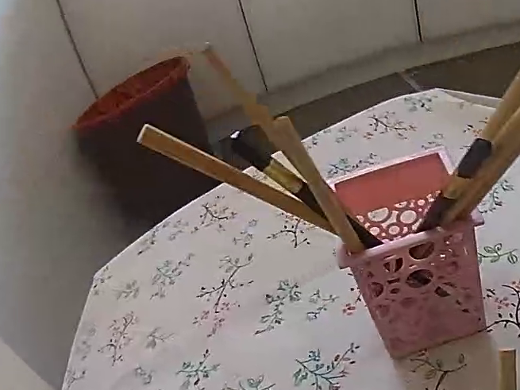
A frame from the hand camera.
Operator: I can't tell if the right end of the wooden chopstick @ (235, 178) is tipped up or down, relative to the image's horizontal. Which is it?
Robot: Down.
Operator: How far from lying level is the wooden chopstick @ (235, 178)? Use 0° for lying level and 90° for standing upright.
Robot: 56°.
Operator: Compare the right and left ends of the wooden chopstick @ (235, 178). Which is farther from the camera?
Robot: Right.
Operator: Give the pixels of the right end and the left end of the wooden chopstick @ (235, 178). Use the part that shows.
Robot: (331, 225) and (140, 132)
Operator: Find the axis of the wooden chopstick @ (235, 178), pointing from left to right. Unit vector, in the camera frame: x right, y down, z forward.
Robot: x=0.82, y=0.39, z=0.42
